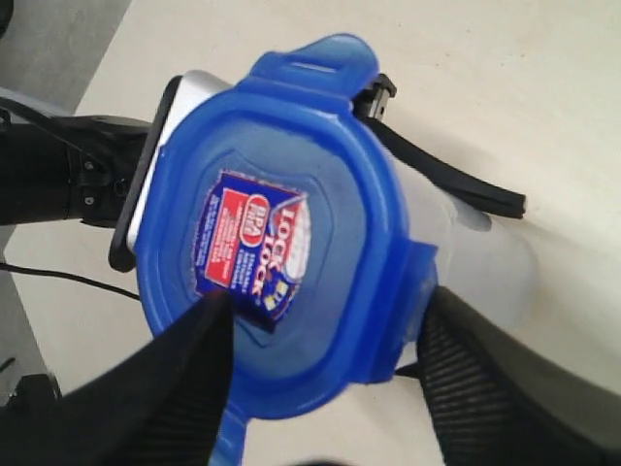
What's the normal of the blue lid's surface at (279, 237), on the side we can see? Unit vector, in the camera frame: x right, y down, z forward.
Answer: [-0.63, -0.07, -0.78]
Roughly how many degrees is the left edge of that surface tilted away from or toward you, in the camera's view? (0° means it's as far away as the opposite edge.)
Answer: 43 degrees away.
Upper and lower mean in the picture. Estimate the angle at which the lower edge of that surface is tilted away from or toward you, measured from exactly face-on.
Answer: 5 degrees toward.
